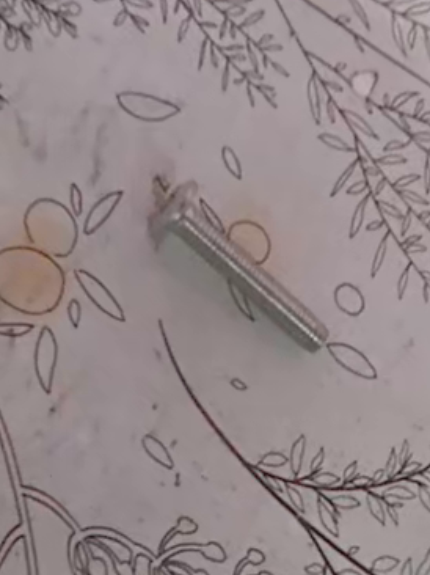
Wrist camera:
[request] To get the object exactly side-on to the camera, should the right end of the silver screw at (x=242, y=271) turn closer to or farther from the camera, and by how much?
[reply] turn it closer to the camera by 7 deg
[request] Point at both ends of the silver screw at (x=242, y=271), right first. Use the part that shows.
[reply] (x=324, y=347) and (x=158, y=193)
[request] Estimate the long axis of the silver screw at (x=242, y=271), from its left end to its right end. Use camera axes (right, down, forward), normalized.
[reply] x=0.76, y=0.65, z=0.11
